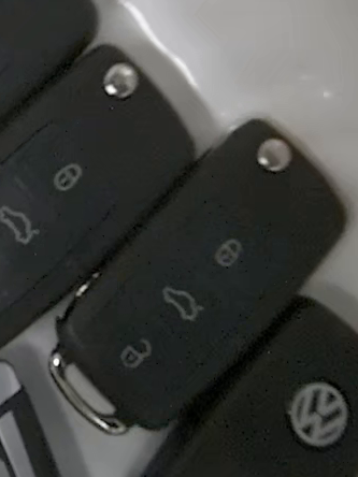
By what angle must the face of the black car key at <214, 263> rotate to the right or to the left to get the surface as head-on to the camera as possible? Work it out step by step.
Normal (right, down, forward): x=0.26, y=0.02, z=-0.97
Result: Turn it to the left by 17°
